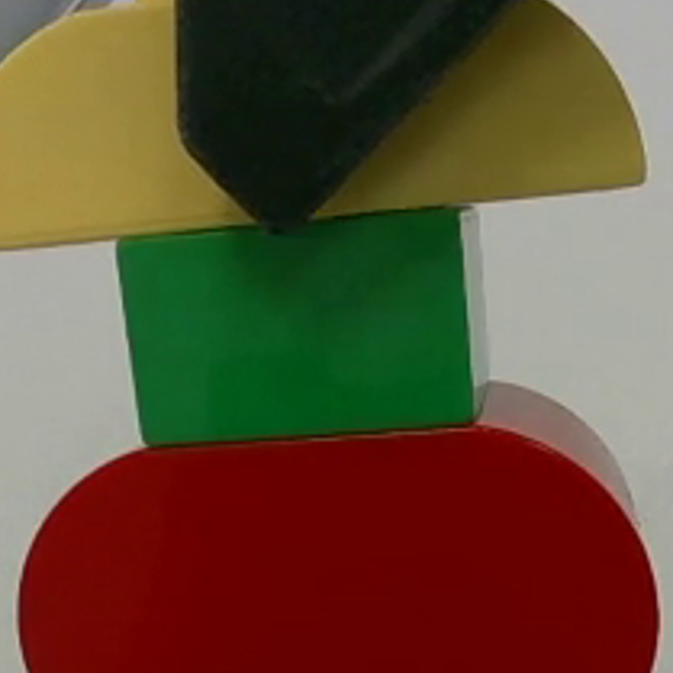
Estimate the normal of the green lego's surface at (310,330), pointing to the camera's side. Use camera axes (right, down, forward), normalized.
[-0.14, 0.10, -0.99]
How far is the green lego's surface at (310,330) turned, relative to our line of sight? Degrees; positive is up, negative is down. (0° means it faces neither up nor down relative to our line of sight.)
-5
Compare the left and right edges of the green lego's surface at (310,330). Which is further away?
The left edge
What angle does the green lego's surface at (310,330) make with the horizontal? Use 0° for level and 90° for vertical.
42°
